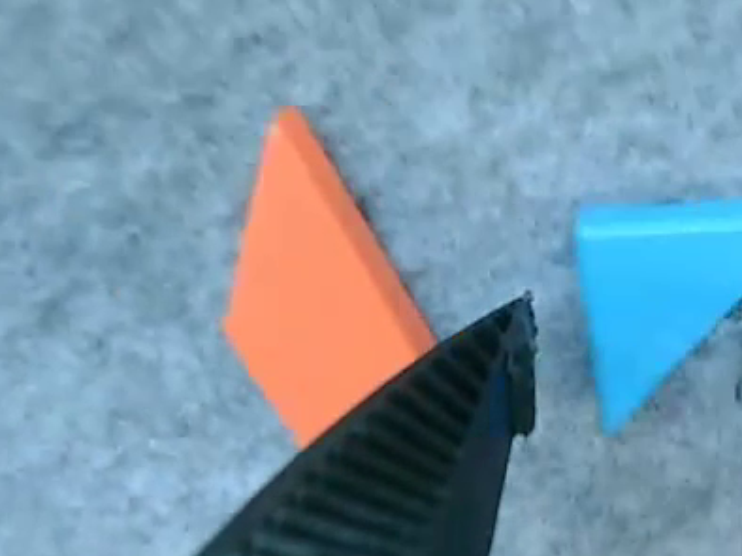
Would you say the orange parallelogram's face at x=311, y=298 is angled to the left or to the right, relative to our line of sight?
To the left.
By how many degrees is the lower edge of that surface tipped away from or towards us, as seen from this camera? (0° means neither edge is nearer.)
Away from us by 29 deg.
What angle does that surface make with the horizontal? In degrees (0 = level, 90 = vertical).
2 deg.
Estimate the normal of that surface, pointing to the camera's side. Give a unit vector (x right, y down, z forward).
[-0.32, 0.44, -0.84]
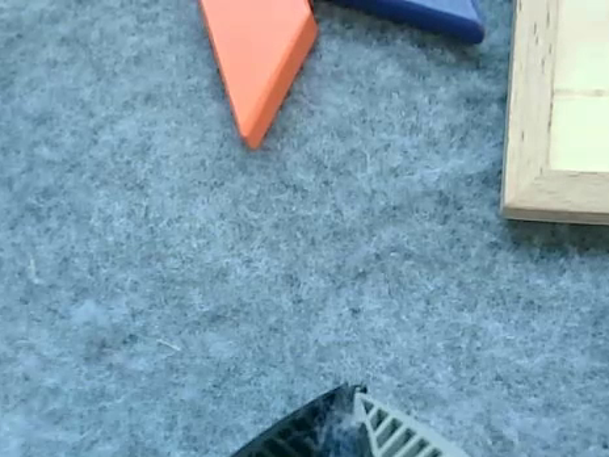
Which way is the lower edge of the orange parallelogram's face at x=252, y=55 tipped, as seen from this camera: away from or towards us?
Towards us.
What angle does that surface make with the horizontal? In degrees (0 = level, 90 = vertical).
3 deg.
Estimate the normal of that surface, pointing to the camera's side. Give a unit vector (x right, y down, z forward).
[-0.18, -0.21, -0.96]
